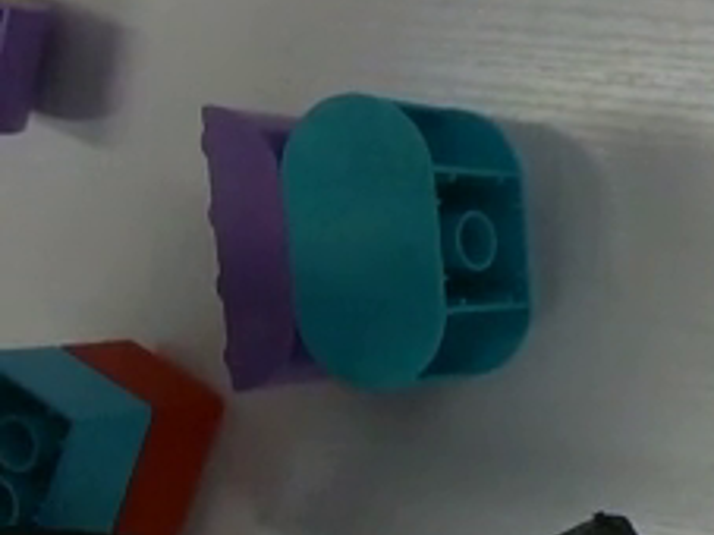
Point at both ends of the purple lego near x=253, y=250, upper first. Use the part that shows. x=241, y=108 and x=265, y=387
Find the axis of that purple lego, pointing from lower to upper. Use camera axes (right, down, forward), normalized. [-0.05, -1.00, 0.00]
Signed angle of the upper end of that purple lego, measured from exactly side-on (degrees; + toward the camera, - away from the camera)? -1
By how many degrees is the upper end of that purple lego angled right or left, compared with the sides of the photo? 5° left
